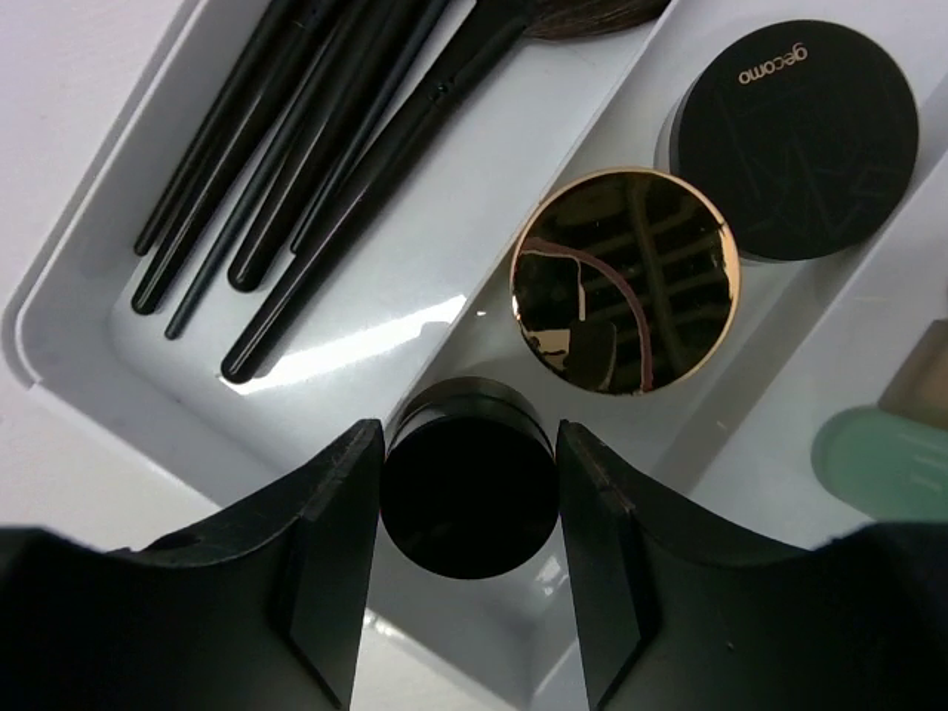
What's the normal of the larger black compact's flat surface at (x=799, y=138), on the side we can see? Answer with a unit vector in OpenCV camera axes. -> [-0.07, 0.10, -0.99]
